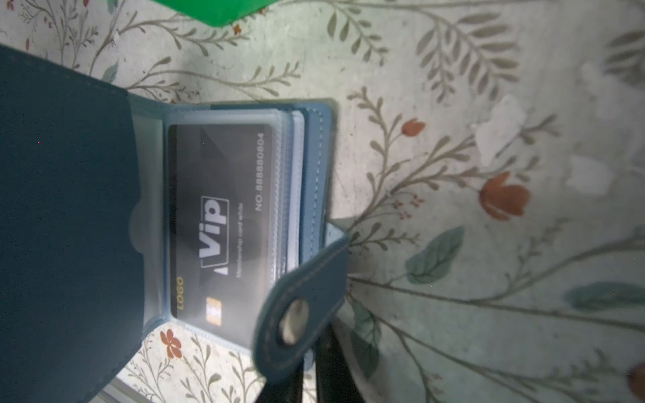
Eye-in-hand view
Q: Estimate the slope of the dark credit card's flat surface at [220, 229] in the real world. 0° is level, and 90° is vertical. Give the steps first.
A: Normal (right, down, forward): [-0.31, 0.13, -0.94]
Up: [-0.35, 0.14, -0.93]
Result: 2°.
